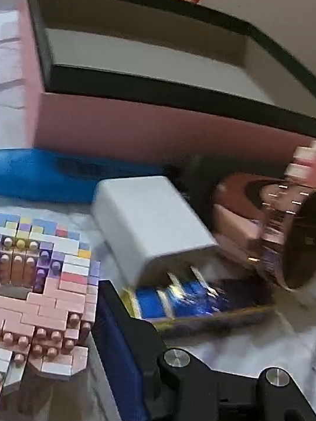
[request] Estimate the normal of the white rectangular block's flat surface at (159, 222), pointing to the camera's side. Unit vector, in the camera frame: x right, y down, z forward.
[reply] x=0.31, y=-0.75, z=-0.59
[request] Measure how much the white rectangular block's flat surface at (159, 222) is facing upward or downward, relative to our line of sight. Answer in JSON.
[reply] {"direction": "up", "degrees": 50}
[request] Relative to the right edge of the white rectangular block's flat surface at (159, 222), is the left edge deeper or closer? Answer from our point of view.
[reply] Closer
